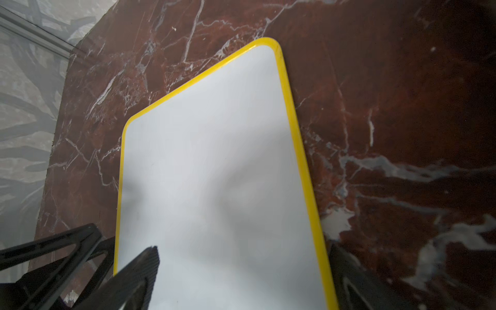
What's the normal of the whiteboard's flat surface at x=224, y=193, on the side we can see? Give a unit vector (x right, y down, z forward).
(-0.47, -0.17, -0.87)
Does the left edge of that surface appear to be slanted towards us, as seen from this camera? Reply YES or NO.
NO
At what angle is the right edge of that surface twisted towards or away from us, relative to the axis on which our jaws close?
towards us by 29°
